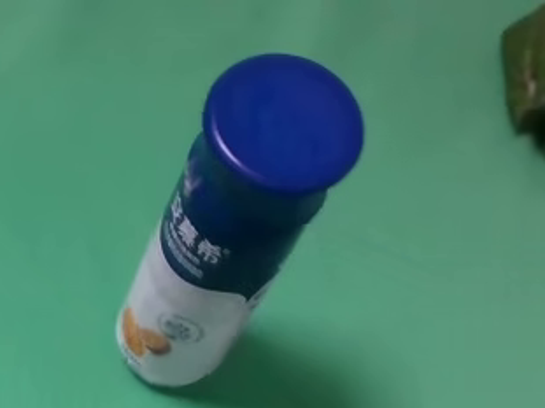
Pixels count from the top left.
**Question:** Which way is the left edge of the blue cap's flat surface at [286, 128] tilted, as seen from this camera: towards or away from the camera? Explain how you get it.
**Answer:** Normal (right, down, forward): (0.29, -0.44, -0.85)
Result: towards

